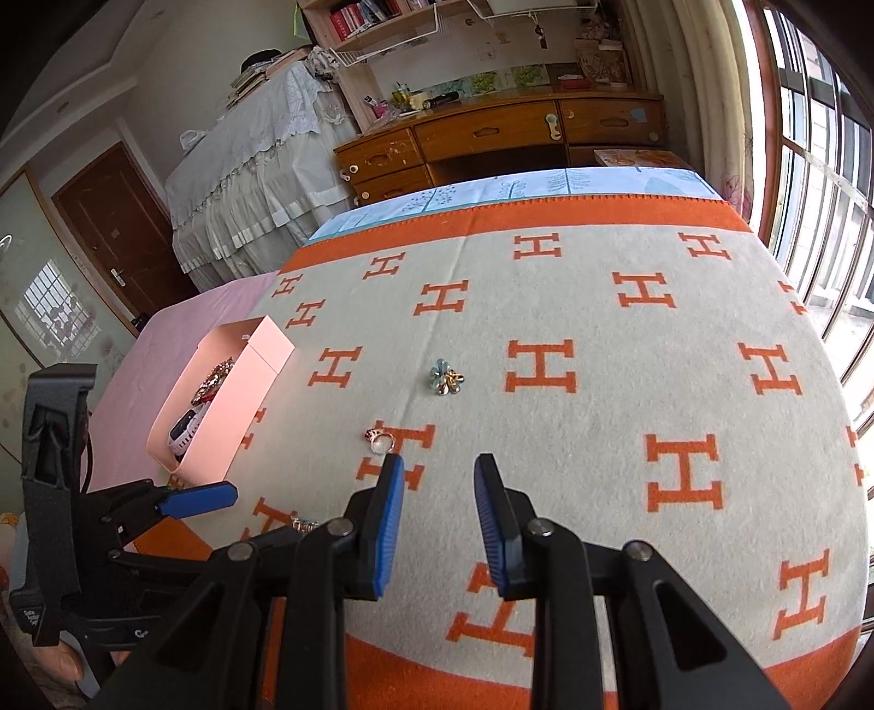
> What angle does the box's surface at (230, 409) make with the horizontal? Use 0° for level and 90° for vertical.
90 degrees.
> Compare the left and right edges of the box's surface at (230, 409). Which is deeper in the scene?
Right.
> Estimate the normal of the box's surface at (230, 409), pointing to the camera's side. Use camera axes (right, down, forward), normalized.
[0.90, 0.01, -0.43]
